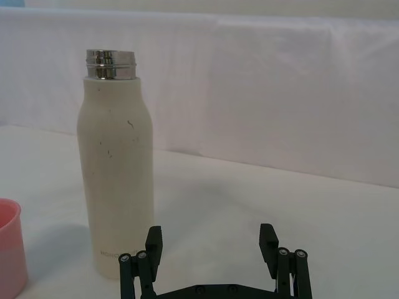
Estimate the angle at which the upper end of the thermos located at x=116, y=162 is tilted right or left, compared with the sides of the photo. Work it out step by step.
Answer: Ends: upper x=111, y=49; lower x=123, y=277
Result: left by 3°
